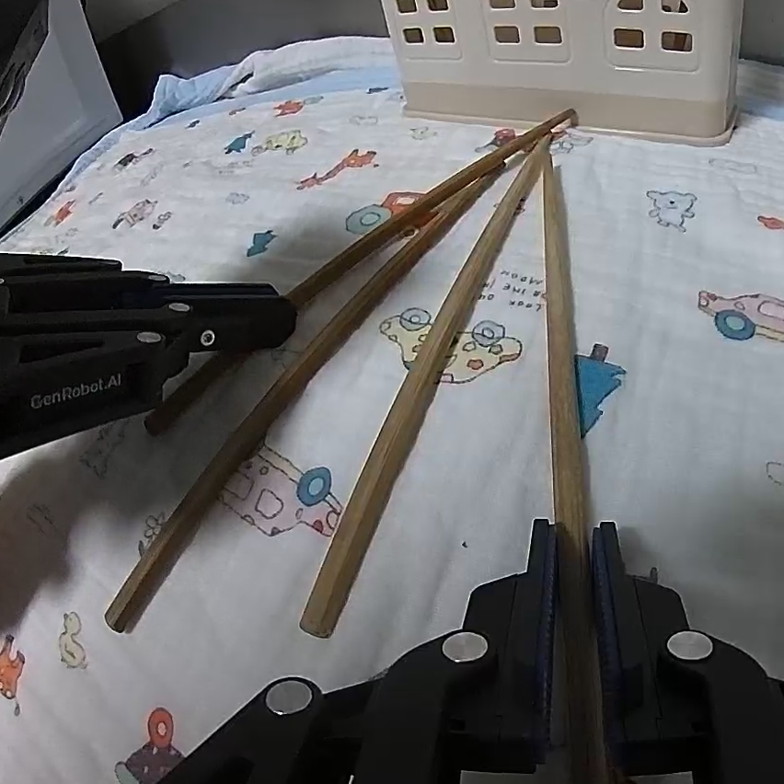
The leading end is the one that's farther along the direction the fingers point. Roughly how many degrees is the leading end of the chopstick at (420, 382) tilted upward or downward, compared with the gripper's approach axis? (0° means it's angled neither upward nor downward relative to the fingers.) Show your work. Ends: upper (547, 137); lower (315, 636)
Axis, lower to upper (right, down, forward): (0.38, -0.77, 0.51)
Fingers: (0.29, -0.25, 0.92)
Result: 38 deg upward.
